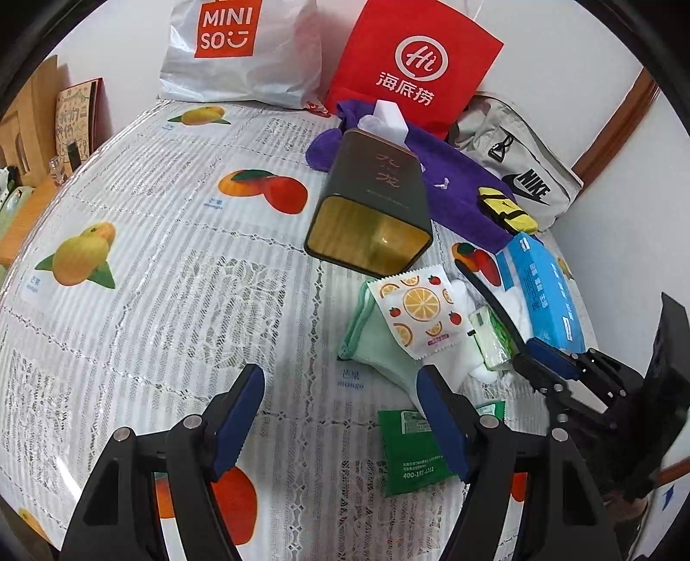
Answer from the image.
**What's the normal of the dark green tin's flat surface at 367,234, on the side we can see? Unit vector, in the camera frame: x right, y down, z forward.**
[-0.14, 0.79, -0.60]

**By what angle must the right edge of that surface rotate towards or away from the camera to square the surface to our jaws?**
turn it away from the camera by 9 degrees

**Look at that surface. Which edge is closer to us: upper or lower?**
upper

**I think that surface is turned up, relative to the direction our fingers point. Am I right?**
no

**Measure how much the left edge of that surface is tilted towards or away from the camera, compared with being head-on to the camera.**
away by 6 degrees

